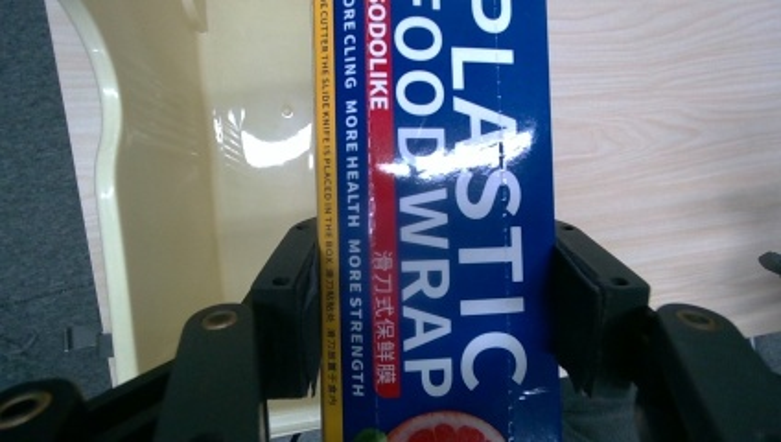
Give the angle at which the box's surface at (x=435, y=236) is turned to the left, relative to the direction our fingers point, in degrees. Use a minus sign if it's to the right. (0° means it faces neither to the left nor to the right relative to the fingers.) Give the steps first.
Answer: Normal (right, down, forward): x=0.09, y=-0.06, z=-0.99
Fingers: x=0.00, y=-0.30, z=0.95
Result: -6
